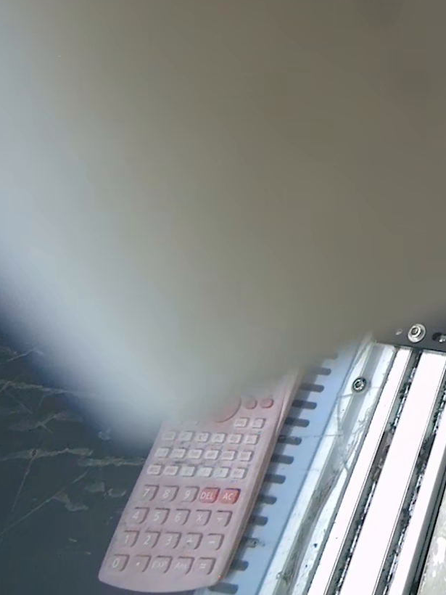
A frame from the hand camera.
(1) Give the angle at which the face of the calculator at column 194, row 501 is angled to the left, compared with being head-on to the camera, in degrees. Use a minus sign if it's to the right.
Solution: 35
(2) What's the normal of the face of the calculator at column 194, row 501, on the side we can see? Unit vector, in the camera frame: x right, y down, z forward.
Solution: [-0.56, -0.26, -0.79]
